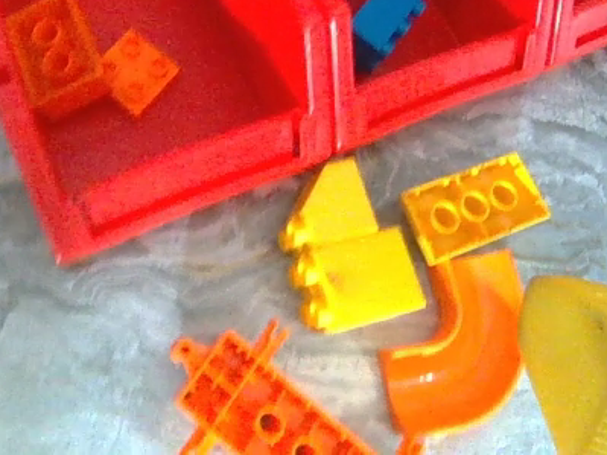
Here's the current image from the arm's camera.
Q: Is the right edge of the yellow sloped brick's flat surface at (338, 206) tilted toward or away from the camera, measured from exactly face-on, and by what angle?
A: 18 deg away from the camera
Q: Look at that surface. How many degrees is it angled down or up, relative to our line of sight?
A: 14 deg up
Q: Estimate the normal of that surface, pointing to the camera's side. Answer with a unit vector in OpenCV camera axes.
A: x=0.25, y=-0.20, z=-0.95
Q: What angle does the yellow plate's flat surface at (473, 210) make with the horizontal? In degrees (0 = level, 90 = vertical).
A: 4 deg
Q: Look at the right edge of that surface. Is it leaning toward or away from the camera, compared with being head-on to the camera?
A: Away from the camera
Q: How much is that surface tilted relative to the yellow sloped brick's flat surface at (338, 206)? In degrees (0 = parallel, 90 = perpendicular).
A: 3 deg
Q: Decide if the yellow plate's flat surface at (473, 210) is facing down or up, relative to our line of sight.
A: Up
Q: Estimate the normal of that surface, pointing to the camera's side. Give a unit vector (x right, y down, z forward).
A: x=0.25, y=-0.26, z=-0.93
